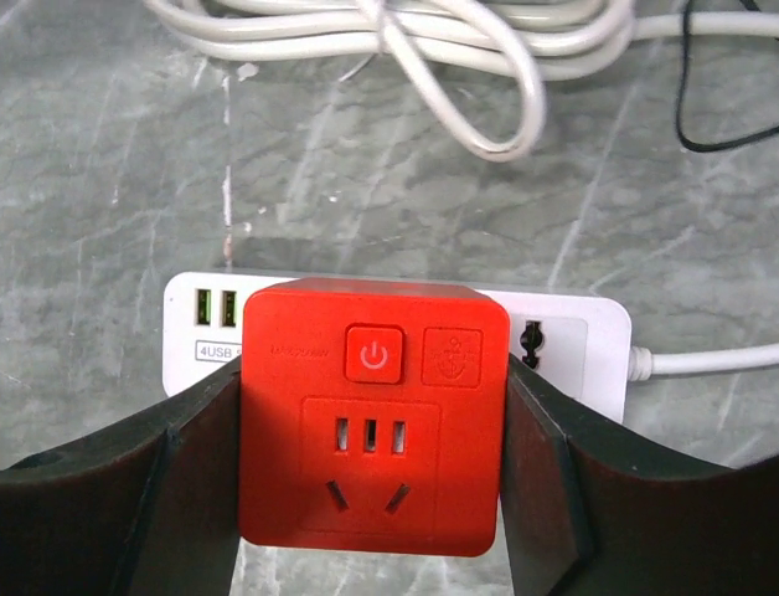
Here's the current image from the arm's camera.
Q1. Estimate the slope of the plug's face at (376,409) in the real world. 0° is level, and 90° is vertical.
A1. 7 deg.

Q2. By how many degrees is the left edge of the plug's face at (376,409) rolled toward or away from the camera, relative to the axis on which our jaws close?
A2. 1 deg away from the camera.

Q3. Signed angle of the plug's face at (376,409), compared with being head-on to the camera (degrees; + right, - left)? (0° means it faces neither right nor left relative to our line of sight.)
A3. -4

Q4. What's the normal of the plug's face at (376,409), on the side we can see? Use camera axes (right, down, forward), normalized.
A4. x=-0.04, y=0.03, z=-1.00

